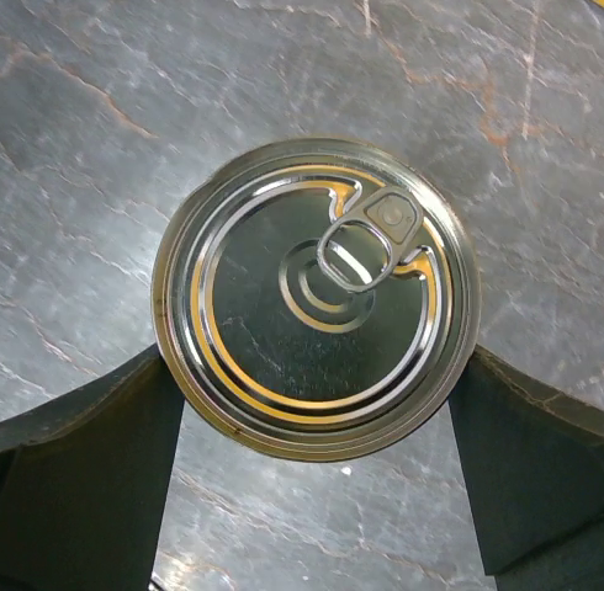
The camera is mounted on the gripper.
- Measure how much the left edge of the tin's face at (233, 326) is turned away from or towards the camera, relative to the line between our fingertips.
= 1 deg away from the camera
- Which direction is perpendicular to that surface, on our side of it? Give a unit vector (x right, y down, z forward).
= (-0.06, -0.05, -1.00)
